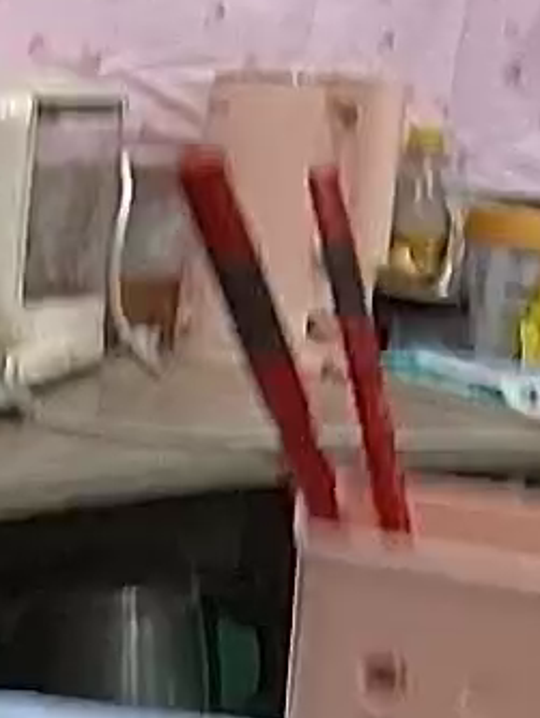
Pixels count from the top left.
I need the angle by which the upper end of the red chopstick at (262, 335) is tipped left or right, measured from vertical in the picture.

20 deg left

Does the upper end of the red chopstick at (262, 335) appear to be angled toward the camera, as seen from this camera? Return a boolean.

true

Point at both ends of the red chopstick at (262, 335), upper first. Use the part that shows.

(193, 149) and (329, 525)

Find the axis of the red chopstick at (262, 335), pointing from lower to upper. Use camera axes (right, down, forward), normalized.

[-0.30, -0.88, -0.36]

